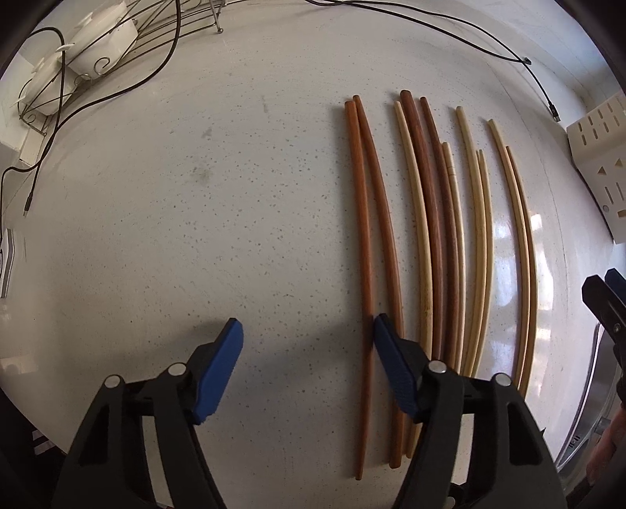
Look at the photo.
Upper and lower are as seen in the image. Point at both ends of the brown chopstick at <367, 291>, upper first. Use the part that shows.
<349, 100> and <359, 479>
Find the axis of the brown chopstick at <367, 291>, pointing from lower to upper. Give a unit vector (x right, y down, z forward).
[-0.03, -0.99, 0.10]
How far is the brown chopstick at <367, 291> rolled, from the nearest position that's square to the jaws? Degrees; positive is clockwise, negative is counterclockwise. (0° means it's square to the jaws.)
-2
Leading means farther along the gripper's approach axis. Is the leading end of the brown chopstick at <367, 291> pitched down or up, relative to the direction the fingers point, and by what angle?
71° up
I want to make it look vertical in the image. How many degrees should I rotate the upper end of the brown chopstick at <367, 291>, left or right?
turn it 2° right
